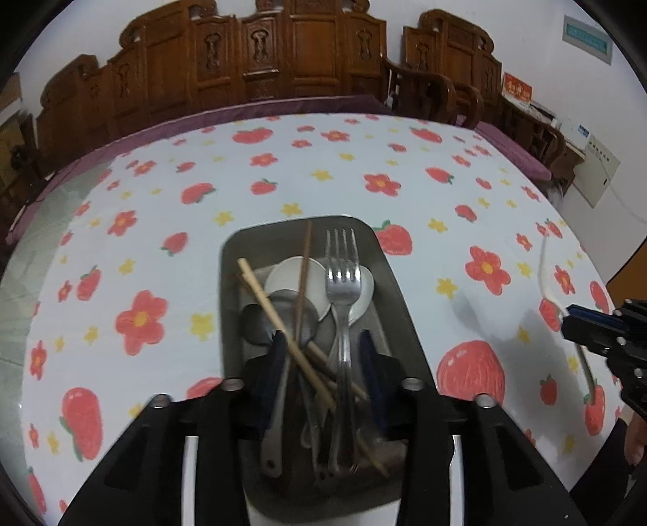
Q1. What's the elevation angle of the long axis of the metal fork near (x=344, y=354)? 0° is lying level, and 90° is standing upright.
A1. 3 degrees.

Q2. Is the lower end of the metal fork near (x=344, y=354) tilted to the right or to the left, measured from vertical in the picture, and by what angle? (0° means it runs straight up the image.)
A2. 0 degrees.

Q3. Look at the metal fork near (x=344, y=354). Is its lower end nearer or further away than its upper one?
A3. Nearer.

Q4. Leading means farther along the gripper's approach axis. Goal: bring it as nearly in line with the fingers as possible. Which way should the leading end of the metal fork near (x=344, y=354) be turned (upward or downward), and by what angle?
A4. Turn it down by 43 degrees.

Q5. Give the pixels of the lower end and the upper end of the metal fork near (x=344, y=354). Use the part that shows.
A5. (x=341, y=476) and (x=342, y=229)

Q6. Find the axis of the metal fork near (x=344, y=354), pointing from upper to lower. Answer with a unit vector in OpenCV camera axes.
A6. (-0.03, 0.82, -0.57)

